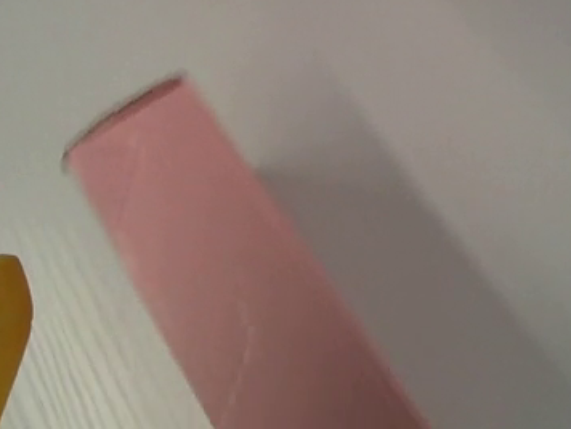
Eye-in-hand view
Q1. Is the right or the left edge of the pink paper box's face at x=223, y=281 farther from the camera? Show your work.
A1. Normal (right, down, forward): (-0.16, -0.19, -0.97)
Result: the left edge

